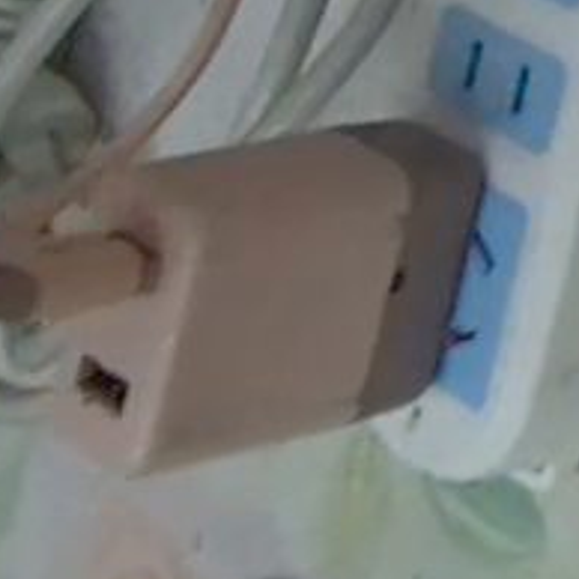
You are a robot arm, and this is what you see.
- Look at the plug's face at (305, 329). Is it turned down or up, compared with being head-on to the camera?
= Down.
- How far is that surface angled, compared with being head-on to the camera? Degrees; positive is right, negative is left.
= 33
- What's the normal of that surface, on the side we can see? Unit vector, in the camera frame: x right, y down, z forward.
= (0.49, 0.40, -0.78)
